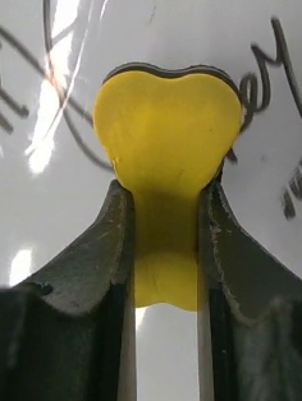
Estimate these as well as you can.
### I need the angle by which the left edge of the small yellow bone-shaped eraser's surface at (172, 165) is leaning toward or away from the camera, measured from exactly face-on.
0 degrees

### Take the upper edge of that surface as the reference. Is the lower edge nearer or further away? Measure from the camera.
Further away

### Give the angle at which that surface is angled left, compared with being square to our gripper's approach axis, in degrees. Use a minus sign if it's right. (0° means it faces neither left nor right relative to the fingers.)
-1

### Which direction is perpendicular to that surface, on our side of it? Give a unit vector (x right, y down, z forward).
(-0.04, 0.40, -0.91)

